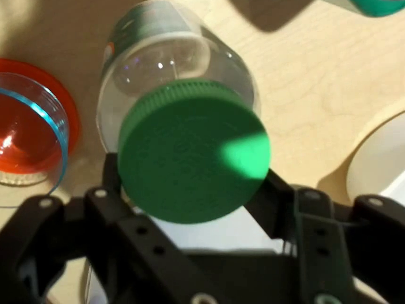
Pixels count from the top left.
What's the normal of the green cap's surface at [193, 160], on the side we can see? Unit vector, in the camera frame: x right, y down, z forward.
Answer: x=0.21, y=0.47, z=-0.86
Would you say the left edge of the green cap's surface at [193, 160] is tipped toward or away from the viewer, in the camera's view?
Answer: Toward the viewer
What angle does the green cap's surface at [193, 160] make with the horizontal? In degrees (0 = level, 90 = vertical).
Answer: 5°
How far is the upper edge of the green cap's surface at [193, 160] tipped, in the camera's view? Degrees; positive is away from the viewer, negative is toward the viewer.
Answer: -30
